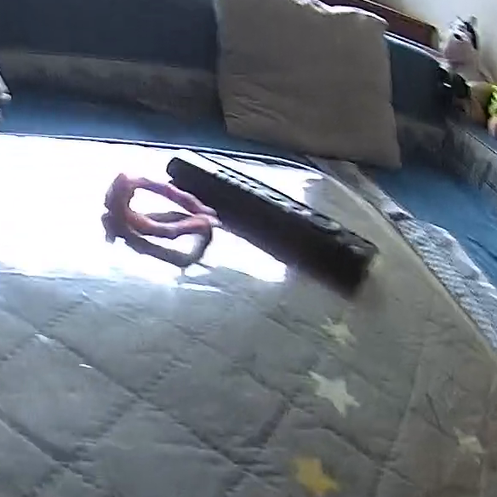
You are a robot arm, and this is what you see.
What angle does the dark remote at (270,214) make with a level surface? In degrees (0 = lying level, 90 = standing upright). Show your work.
Ends: right (367,272); left (169,163)
Axis, left to right (right, down, forward): x=0.86, y=0.45, z=-0.25
Up: x=0.29, y=-0.86, z=-0.43
Result: 2°

